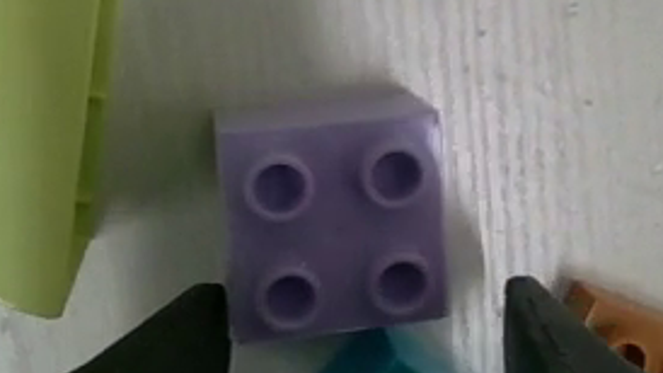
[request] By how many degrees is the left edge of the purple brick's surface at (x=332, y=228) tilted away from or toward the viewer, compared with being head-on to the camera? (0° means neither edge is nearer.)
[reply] Toward by 4 degrees
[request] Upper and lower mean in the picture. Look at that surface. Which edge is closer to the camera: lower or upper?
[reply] Upper
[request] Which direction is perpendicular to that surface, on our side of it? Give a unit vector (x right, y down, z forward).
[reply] [0.07, 0.19, -0.98]
